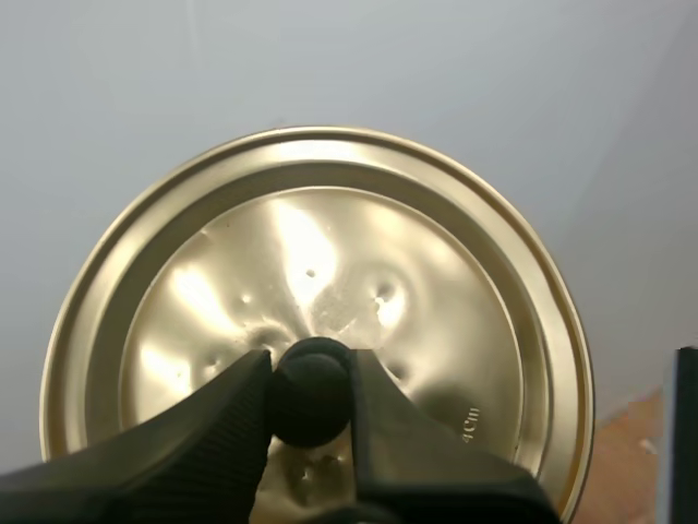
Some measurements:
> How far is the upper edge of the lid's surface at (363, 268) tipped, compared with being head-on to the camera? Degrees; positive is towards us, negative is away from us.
-7
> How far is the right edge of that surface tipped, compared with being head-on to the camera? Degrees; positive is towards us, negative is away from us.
1
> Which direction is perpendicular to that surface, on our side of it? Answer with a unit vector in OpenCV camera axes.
x=-0.06, y=-0.13, z=-0.99
